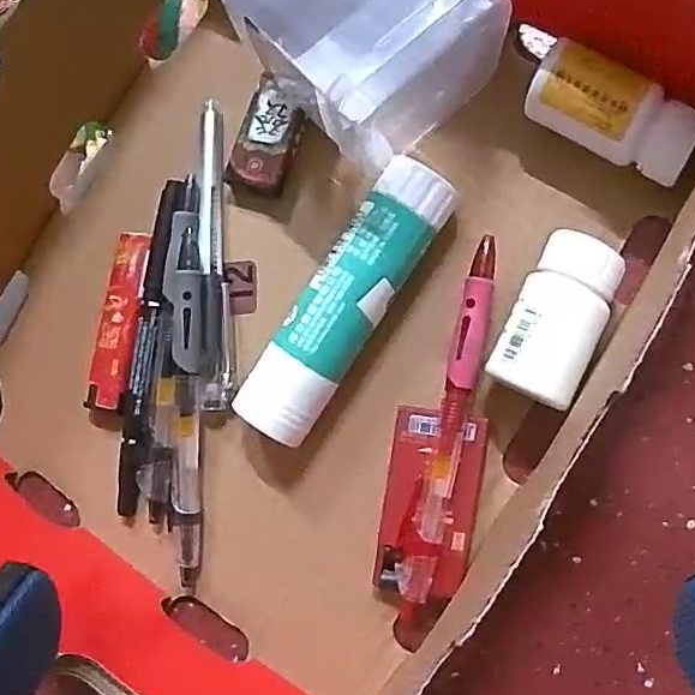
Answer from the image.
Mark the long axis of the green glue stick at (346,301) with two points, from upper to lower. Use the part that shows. (431,169) and (262,434)
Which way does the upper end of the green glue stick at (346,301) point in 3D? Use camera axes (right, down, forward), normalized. (0.54, -0.84, -0.03)
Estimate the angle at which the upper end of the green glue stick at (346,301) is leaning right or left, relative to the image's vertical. Right by 33°
